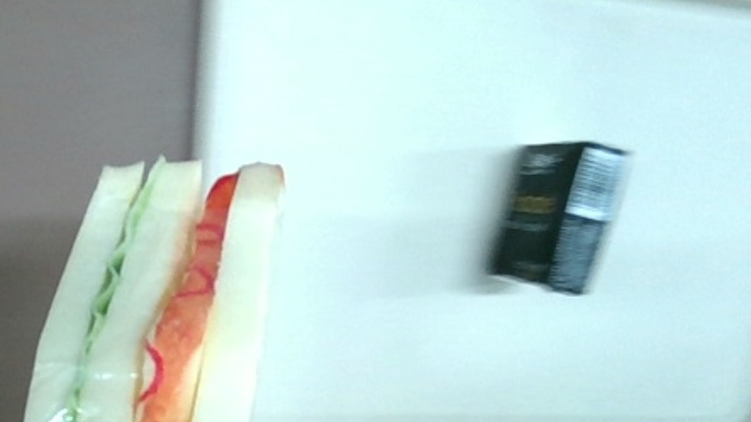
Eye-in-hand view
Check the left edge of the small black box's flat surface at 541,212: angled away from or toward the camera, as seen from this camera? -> Away from the camera
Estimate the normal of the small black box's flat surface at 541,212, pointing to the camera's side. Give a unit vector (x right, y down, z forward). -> (-0.88, -0.18, -0.43)
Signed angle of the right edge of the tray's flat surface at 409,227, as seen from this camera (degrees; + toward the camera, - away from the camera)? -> -27
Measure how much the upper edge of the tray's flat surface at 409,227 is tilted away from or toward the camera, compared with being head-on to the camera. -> Toward the camera by 6°
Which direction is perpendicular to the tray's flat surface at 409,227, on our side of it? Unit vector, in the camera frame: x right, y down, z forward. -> (0.40, 0.07, -0.91)
